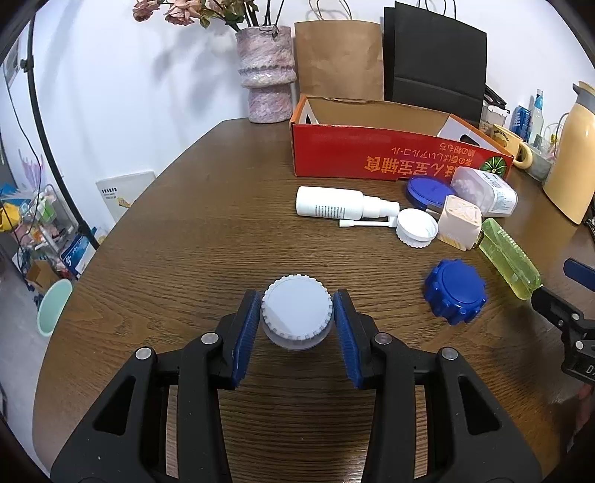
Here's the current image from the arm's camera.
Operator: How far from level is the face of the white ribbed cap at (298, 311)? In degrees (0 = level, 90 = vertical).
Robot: 7°.
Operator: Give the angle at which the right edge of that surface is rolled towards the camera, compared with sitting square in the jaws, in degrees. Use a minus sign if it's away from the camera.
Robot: 2
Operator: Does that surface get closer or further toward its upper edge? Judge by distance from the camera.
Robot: Further.
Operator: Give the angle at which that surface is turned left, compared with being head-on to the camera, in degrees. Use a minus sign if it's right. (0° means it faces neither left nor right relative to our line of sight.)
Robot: 1
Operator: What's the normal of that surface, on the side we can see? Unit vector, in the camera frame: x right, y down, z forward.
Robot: (-0.02, -0.62, -0.79)
